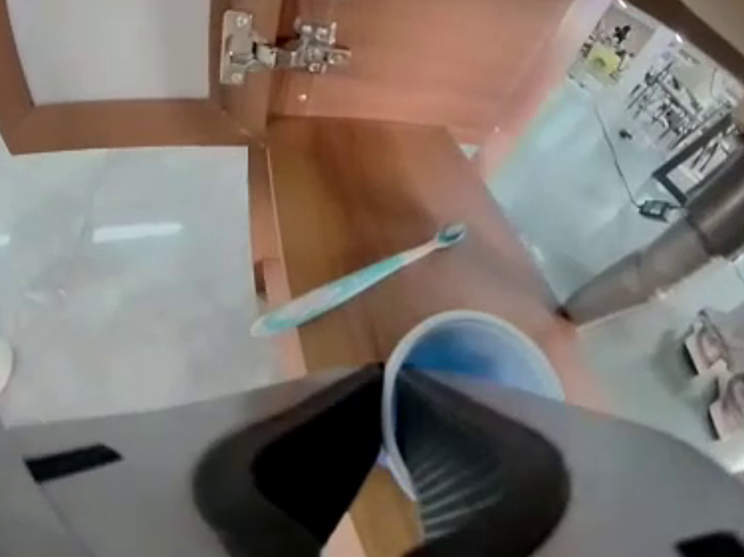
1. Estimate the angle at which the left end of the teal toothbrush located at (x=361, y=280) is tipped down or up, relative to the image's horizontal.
26 deg down.
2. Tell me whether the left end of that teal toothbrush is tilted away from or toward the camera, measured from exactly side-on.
Toward.
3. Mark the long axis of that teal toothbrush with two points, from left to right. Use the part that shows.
(x=250, y=333) and (x=465, y=227)
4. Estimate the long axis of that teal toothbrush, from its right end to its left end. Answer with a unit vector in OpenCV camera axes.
[-0.79, 0.40, -0.47]
